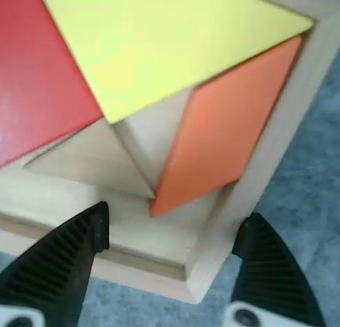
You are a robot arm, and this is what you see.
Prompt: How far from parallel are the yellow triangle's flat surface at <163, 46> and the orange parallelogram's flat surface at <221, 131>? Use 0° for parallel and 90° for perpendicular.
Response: 1 degree.

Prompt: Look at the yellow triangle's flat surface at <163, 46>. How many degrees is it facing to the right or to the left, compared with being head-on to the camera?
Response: 6 degrees to the right.

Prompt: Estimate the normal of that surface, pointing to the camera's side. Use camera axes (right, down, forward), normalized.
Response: x=0.13, y=0.33, z=-0.94

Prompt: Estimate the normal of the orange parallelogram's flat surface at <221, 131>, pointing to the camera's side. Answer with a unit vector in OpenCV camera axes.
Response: x=0.11, y=0.33, z=-0.94

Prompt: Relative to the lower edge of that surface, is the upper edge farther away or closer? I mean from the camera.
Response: Closer.

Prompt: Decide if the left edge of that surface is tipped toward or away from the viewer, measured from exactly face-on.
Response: Toward the viewer.

